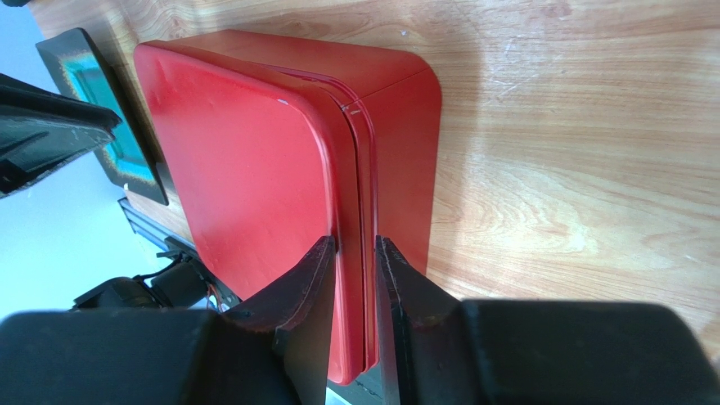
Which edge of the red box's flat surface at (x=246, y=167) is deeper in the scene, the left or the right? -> The left edge
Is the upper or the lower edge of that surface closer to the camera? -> The upper edge
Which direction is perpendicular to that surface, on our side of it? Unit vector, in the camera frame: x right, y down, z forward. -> x=-0.68, y=0.42, z=-0.60
